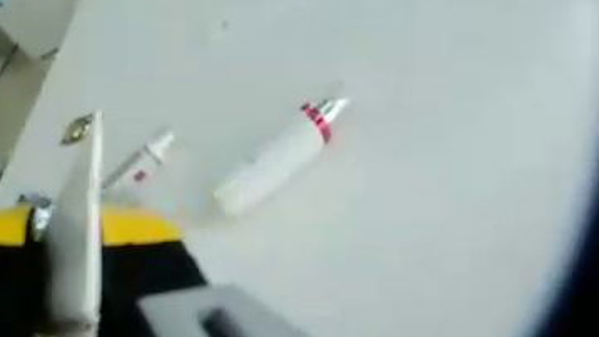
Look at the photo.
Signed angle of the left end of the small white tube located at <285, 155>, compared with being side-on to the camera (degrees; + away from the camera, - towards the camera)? -4
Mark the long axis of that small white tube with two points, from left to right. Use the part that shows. <220, 208> and <343, 96>
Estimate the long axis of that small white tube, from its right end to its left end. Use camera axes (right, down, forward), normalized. [-0.76, 0.64, -0.07]
